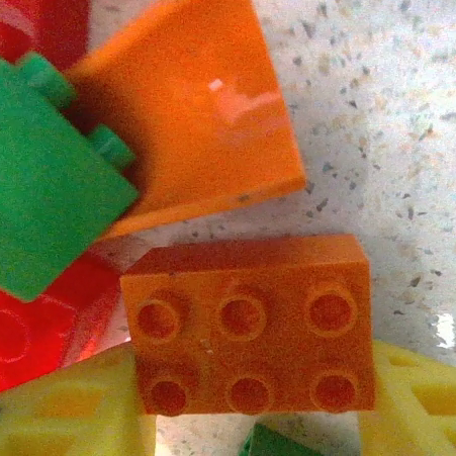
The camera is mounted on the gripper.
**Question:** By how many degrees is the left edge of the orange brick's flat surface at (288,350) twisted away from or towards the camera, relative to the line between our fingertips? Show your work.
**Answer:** Normal (right, down, forward): [-0.15, 0.18, -0.97]
Line between the fingertips: [1.00, -0.01, -0.07]
Result: 5° away from the camera

